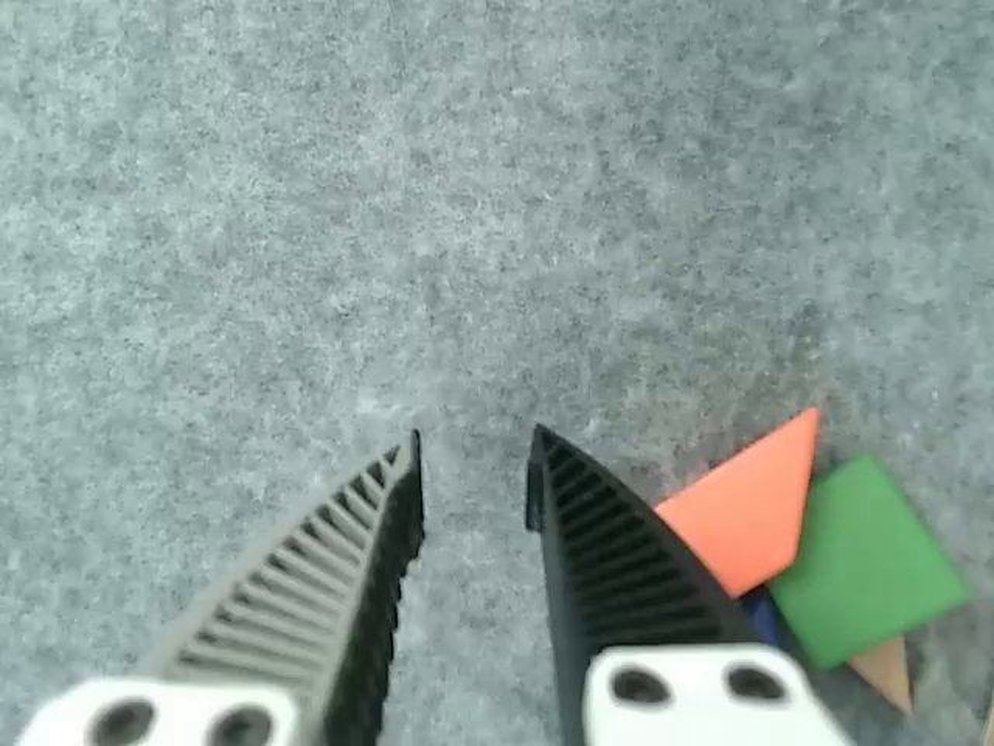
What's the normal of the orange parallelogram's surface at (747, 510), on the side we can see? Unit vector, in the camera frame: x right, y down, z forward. [-0.41, -0.27, -0.87]
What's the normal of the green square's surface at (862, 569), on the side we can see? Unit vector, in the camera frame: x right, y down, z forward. [-0.32, -0.27, -0.91]
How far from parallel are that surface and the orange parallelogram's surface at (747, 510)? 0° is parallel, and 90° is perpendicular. 5°.
